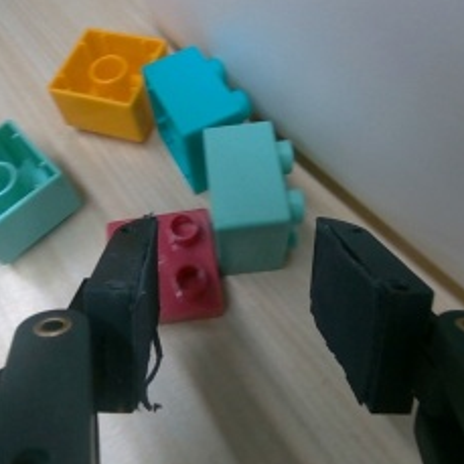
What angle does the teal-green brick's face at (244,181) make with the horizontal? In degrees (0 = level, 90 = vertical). 5 degrees.
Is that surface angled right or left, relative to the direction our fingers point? Left.
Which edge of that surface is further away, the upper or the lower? The upper edge.
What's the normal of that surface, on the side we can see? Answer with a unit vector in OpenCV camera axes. (-0.03, -0.37, -0.93)
